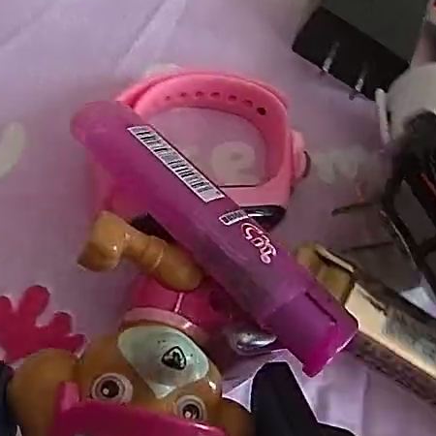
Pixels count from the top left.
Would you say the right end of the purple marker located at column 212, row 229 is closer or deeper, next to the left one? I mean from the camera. Closer.
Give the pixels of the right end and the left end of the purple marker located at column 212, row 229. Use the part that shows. column 339, row 354 and column 82, row 107
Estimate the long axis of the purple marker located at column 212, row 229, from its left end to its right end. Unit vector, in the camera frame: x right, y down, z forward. [0.70, 0.66, -0.27]
